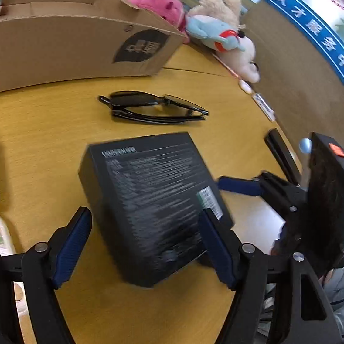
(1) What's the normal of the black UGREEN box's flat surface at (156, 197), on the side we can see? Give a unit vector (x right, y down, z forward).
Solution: [0.55, -0.39, -0.74]
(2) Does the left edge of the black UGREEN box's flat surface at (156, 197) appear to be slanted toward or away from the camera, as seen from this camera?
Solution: Toward.
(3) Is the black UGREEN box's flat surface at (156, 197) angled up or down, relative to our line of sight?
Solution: Up.
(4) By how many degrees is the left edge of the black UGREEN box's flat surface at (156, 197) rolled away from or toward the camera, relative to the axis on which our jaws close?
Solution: Toward by 25°.
